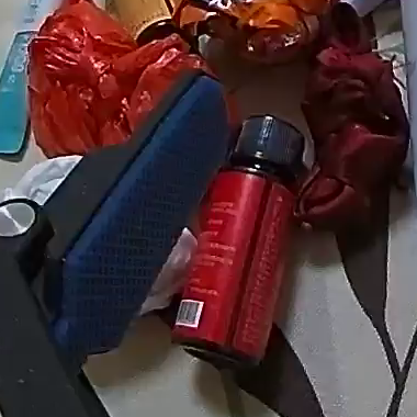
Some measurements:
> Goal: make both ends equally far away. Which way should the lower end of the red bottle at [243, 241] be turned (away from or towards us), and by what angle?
turn it away from us by 23°
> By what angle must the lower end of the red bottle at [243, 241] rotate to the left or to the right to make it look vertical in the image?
turn it to the right by 13°
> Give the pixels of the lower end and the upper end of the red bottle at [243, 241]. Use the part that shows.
[217, 364] and [274, 117]
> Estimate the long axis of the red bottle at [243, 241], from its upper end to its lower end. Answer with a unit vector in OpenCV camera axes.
(-0.28, 0.87, -0.40)
